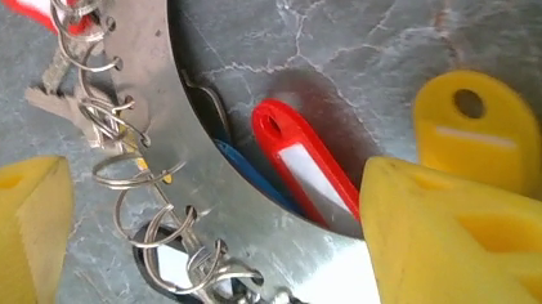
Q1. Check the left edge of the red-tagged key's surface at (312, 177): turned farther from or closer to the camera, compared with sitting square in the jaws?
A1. farther

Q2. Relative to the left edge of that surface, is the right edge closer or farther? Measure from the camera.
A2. closer

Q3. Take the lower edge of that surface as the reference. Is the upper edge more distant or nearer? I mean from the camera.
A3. nearer

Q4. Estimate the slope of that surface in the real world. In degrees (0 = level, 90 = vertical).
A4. 4°

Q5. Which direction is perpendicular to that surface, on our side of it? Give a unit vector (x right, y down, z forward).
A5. x=-0.53, y=0.50, z=-0.68

